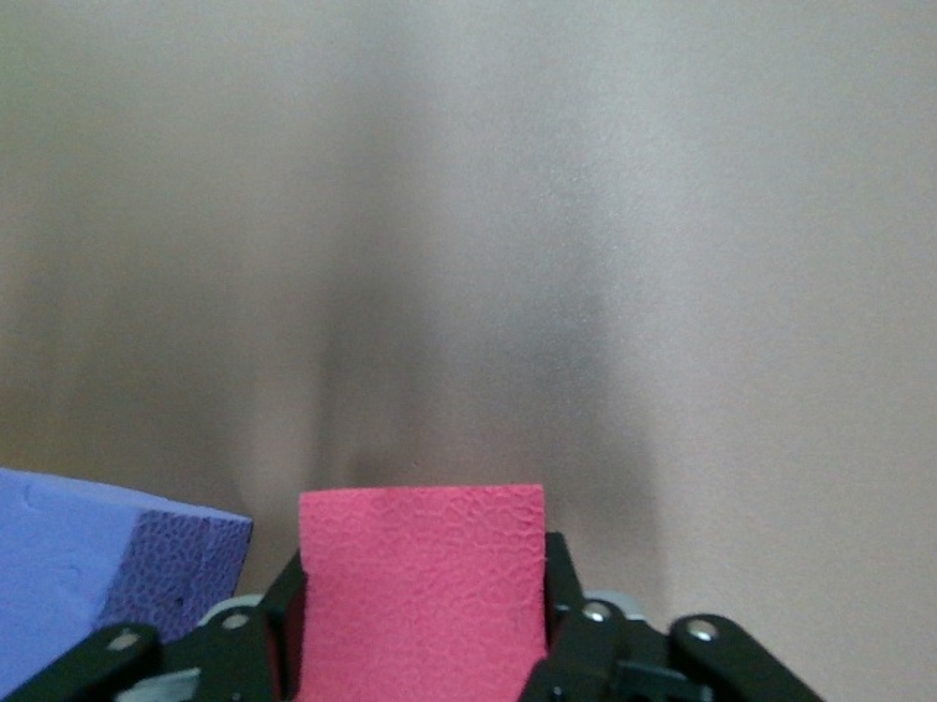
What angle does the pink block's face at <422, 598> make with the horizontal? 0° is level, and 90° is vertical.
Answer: 6 deg
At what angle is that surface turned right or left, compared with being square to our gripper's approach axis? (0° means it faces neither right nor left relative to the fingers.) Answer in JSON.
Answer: {"direction": "left", "degrees": 4}
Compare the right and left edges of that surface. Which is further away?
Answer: left
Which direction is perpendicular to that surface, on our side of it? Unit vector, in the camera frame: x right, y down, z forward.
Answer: (-0.07, -0.25, -0.97)
